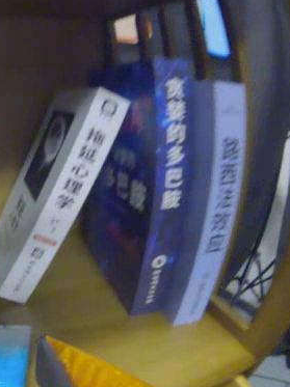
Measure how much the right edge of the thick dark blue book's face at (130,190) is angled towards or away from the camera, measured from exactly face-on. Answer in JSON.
{"direction": "towards", "degrees": 64}
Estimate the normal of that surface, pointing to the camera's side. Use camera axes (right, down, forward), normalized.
x=-0.87, y=0.06, z=-0.48
